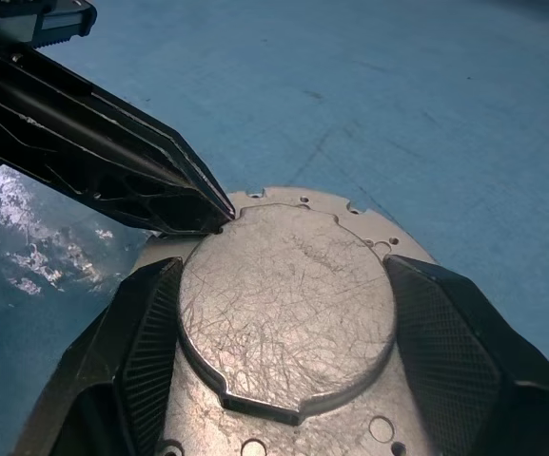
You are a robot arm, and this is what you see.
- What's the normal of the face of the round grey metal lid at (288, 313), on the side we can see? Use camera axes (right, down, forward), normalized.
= [0.06, -0.66, -0.75]
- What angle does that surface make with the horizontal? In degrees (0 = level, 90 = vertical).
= 2°
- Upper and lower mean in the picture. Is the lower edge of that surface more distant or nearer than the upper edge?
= nearer
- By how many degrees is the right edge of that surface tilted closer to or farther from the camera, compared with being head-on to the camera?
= farther by 6°
